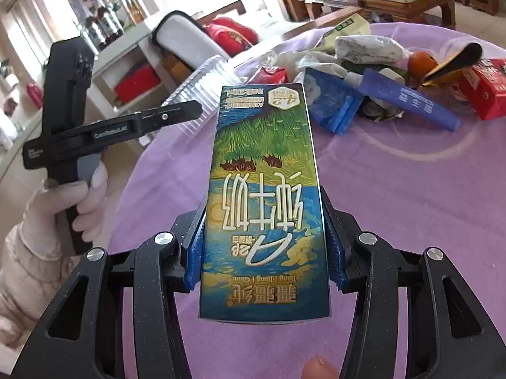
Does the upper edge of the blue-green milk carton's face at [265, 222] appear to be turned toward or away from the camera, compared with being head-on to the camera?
away from the camera
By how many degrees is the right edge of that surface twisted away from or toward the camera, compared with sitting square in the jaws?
0°
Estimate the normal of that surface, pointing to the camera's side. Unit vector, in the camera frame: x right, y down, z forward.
x=-0.03, y=-0.39, z=-0.92
